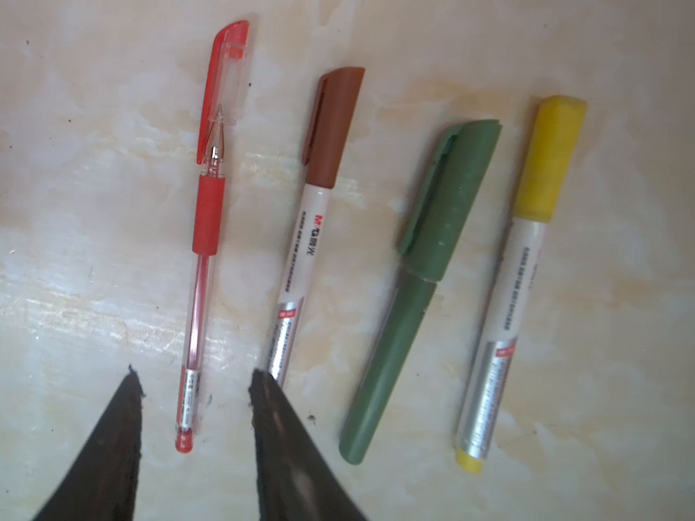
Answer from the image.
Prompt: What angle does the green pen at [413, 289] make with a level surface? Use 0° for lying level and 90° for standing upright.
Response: 1°

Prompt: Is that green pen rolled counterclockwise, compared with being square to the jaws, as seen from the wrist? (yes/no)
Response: No

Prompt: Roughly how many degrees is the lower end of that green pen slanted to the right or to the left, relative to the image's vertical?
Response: 20° left

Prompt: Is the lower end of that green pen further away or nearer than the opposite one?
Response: Further away

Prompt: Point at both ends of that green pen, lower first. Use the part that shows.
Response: [350, 463] and [475, 116]

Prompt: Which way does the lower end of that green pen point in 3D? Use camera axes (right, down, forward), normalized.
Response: x=-0.33, y=0.92, z=0.21

